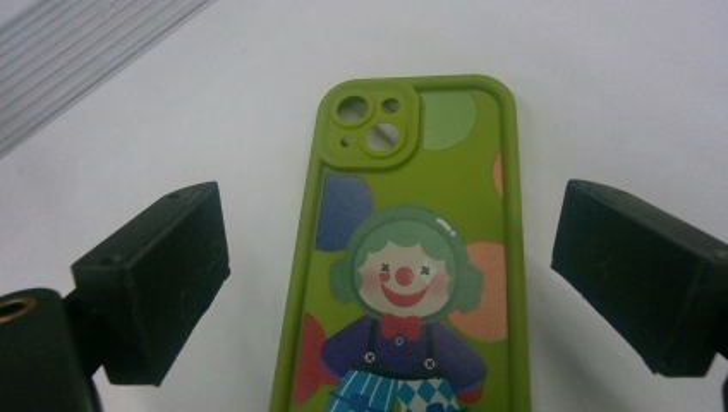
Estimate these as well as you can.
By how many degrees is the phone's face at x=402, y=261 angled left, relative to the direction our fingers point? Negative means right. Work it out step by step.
Normal (right, down, forward): (-0.15, -0.37, -0.91)
Fingers: (-0.01, -0.29, 0.96)
Result: 12
